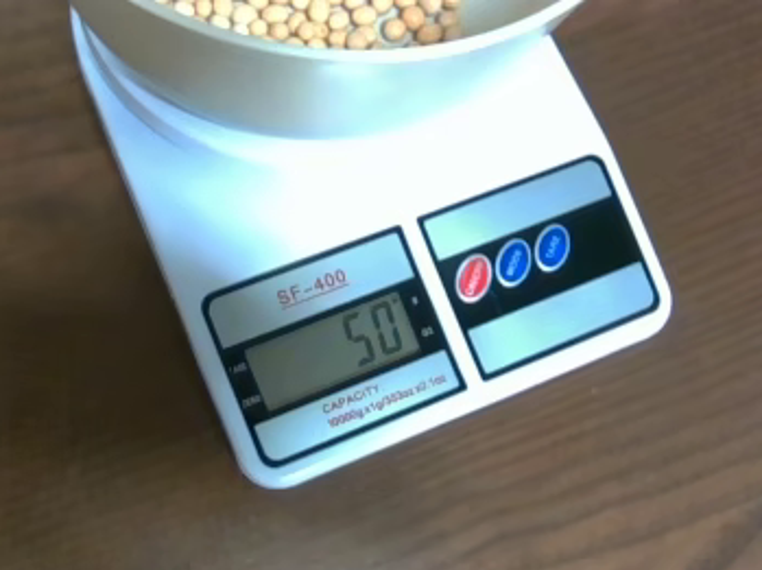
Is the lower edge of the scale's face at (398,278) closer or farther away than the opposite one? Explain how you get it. Normal (right, down, forward): [0.26, -0.25, -0.93]
Result: Closer.
